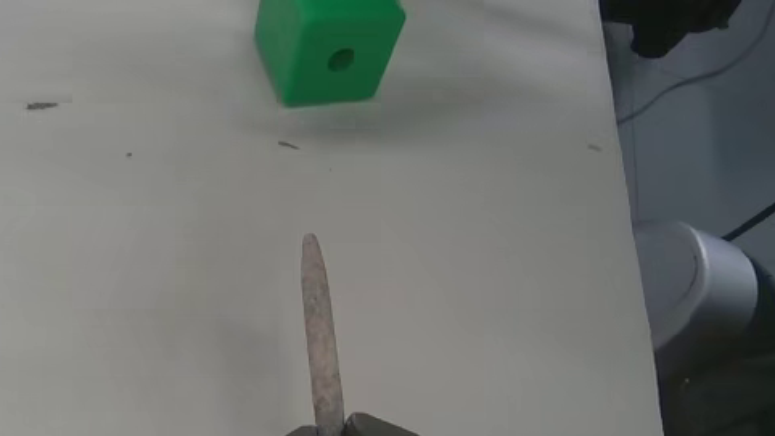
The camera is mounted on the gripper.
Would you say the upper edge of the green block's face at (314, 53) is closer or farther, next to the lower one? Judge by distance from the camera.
Closer.
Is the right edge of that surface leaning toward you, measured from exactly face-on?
No.
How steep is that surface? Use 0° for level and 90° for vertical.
89 degrees.
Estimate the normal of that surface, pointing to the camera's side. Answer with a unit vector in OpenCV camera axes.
[0.36, 0.77, -0.53]
